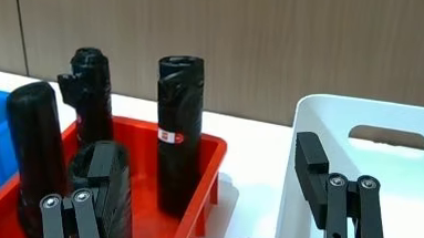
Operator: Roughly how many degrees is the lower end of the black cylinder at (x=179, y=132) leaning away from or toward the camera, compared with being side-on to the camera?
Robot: Away by 27 degrees
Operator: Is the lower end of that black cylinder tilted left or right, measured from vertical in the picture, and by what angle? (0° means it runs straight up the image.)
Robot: Left by 2 degrees
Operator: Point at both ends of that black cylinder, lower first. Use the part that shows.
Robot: (x=175, y=215) and (x=182, y=56)
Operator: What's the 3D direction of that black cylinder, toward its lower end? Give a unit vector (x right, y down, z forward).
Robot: [-0.06, 0.91, 0.41]
